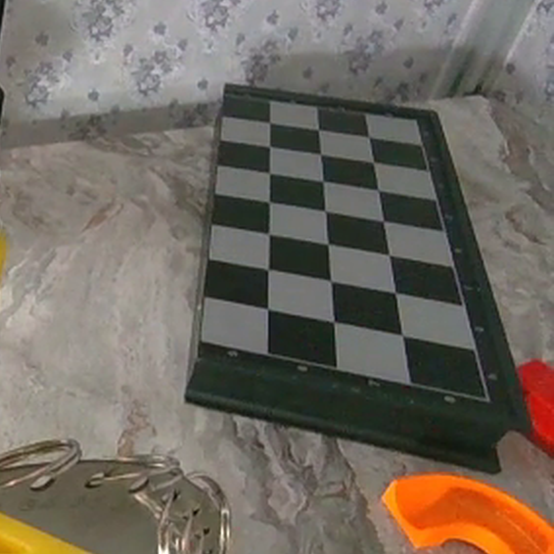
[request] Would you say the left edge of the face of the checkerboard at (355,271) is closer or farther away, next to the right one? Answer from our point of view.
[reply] Closer.
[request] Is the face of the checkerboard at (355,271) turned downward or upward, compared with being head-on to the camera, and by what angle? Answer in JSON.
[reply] {"direction": "up", "degrees": 51}
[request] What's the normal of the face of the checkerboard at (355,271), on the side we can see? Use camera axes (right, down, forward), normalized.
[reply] [0.25, -0.74, -0.62]
